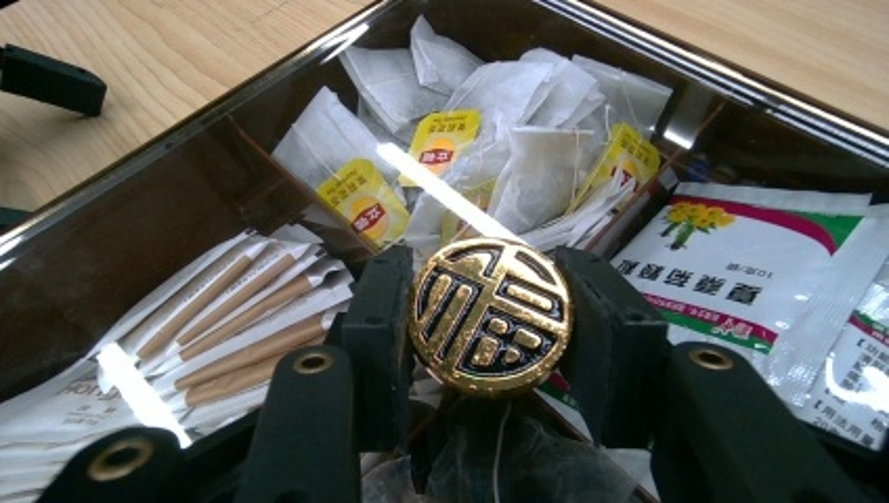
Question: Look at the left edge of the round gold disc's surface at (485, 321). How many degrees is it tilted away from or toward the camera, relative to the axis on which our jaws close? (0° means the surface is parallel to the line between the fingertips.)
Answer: 7 degrees away from the camera

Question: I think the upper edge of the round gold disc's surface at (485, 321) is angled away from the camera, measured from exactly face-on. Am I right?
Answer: Yes

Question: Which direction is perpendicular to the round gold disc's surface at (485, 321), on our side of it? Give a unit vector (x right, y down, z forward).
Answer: [-0.12, -0.47, -0.87]

